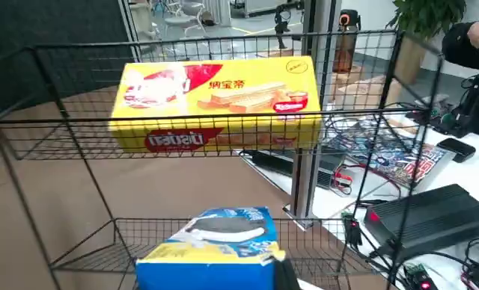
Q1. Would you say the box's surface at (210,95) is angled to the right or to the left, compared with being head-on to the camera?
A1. Left

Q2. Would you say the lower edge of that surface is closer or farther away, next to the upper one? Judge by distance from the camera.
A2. Closer

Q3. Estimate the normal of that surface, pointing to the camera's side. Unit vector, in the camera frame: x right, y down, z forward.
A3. [-0.07, -0.62, -0.78]

